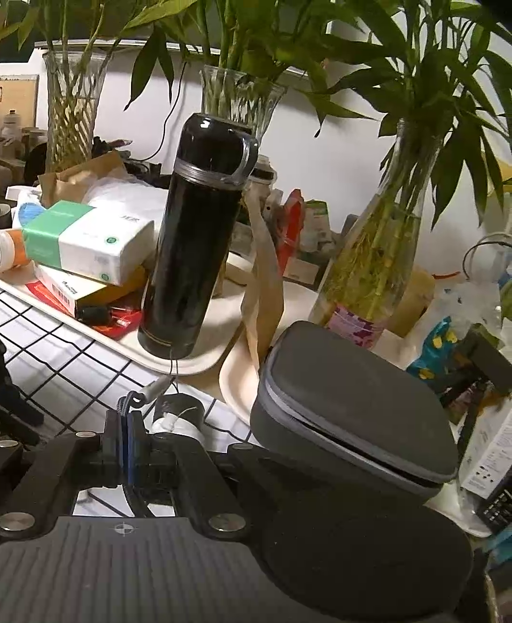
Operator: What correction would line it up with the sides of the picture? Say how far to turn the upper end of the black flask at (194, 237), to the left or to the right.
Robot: turn it 14 deg left
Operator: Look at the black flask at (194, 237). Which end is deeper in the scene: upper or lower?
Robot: lower
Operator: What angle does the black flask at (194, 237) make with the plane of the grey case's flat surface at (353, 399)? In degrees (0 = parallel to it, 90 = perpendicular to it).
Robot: 84 deg
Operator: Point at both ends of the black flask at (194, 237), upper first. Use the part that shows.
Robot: (221, 117) and (163, 358)
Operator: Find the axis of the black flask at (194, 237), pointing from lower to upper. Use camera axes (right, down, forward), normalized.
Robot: x=0.34, y=-0.77, z=-0.54
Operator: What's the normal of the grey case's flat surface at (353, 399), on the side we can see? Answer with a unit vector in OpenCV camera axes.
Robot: x=0.29, y=-0.83, z=-0.47
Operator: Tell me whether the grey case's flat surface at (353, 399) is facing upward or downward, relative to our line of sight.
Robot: up
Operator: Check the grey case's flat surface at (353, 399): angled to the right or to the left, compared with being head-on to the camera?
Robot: right
